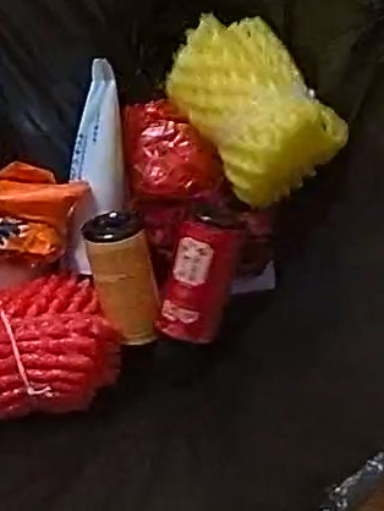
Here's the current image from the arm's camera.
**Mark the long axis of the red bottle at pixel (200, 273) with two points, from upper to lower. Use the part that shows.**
(217, 205) and (183, 341)

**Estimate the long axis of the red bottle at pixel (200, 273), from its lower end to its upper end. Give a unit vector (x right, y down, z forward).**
x=0.23, y=-0.95, z=-0.21

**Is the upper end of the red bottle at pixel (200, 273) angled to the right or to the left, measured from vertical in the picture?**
to the right

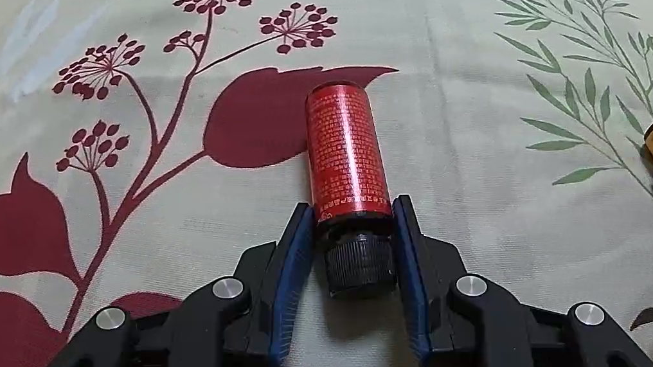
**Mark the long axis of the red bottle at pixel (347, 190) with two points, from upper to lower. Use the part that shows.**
(331, 83) and (362, 297)

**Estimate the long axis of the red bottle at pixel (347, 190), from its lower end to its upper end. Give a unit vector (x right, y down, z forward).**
x=-0.10, y=-0.89, z=0.45

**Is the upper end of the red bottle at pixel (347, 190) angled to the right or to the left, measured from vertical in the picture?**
to the left

